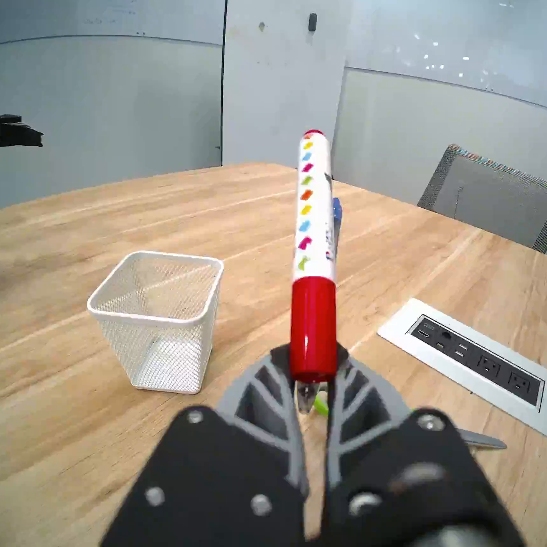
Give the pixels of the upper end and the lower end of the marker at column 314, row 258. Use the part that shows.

column 315, row 129 and column 314, row 383

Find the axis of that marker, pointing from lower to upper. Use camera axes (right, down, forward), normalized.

[0.07, -0.86, 0.51]

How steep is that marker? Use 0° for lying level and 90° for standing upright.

26°

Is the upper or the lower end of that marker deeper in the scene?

upper

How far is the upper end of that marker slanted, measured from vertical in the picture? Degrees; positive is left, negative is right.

0

